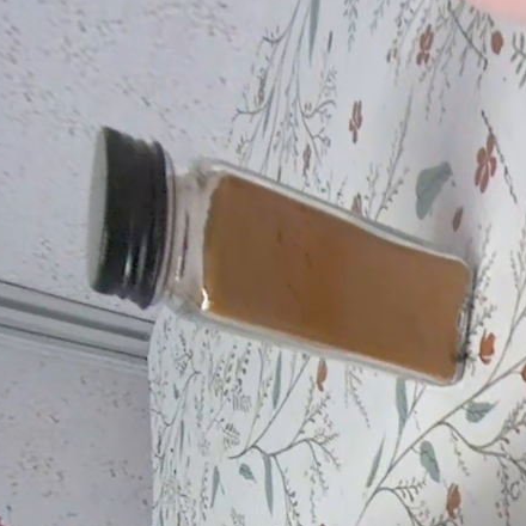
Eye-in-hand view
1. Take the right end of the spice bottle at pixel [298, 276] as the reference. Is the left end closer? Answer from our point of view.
Yes
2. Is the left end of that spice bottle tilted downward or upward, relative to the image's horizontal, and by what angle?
18 deg up
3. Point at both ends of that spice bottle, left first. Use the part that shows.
[87, 209] and [469, 332]
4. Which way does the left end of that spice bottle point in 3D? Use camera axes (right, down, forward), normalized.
(-0.96, -0.20, -0.21)
